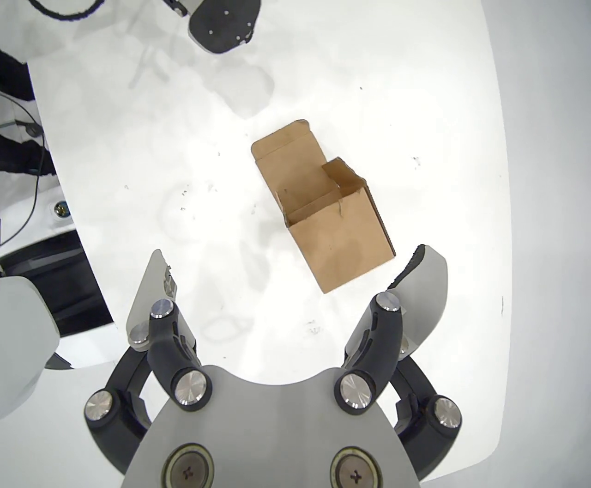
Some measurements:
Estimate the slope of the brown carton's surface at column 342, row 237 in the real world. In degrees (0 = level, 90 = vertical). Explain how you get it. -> Normal (right, down, forward): (0.06, 0.20, -0.98)
Up: (0.07, 0.20, -0.98)
Result: 1 deg
